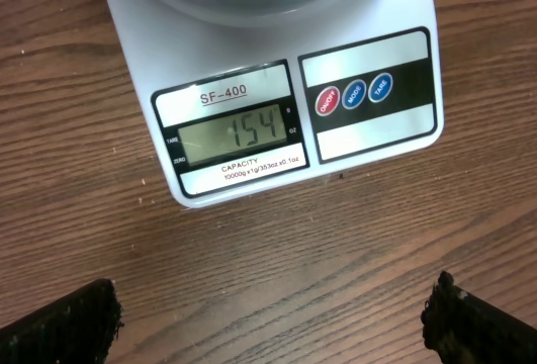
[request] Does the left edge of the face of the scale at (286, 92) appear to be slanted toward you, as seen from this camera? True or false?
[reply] True.
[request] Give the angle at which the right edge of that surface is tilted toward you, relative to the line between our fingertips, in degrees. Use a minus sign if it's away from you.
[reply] -7
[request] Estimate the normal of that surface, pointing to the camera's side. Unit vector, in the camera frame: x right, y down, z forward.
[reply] (0.09, 0.27, -0.96)
